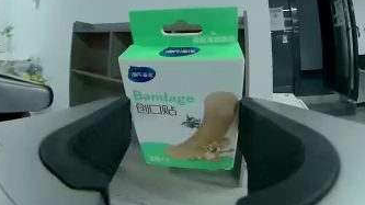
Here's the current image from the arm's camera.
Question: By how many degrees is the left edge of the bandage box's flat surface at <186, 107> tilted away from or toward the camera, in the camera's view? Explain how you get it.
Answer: Normal (right, down, forward): (-0.08, 0.62, -0.78)
Result: 4 deg away

